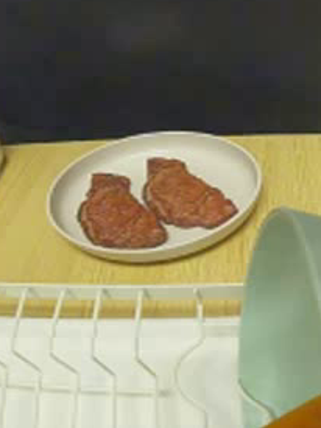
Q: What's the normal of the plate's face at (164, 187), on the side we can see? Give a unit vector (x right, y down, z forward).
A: [-0.16, -0.74, -0.65]
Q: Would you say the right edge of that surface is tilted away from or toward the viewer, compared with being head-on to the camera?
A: toward the viewer
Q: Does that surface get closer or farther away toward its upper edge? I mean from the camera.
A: farther away
